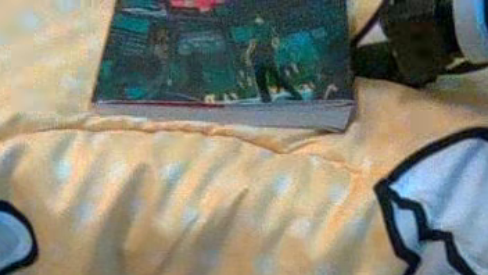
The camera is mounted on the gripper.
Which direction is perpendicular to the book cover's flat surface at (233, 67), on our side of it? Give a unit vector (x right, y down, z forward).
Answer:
x=-0.03, y=-0.72, z=-0.69
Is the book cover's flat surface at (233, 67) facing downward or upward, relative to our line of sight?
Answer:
upward
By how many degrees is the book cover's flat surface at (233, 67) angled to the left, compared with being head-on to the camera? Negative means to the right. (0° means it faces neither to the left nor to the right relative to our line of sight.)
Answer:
4
